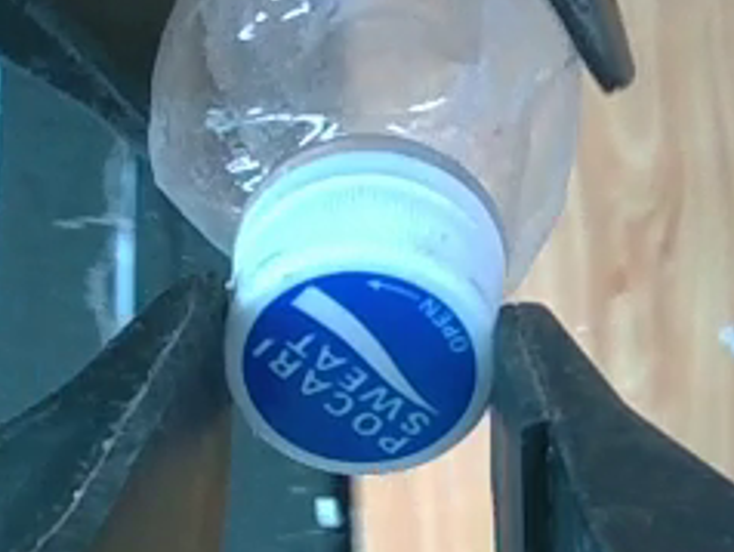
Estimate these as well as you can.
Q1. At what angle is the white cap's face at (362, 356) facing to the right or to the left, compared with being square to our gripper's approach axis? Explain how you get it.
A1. Normal (right, down, forward): (-0.05, 0.50, -0.86)
Fingers: (0.03, -0.82, 0.57)
Result: Left by 1°.

